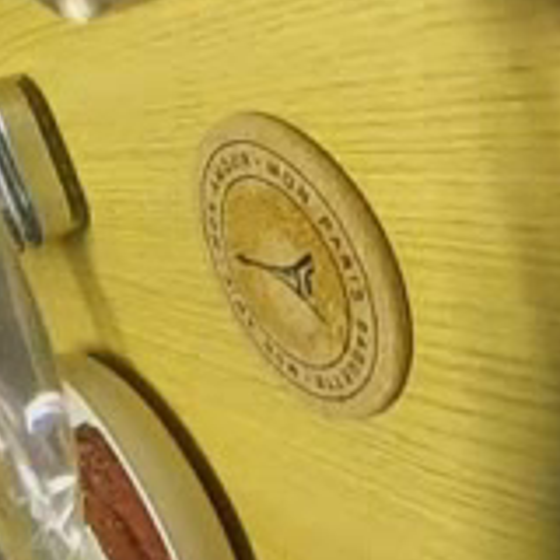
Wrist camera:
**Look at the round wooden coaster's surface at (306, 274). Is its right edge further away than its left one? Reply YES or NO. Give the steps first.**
Normal (right, down, forward): [-0.83, 0.35, -0.43]
Result: NO

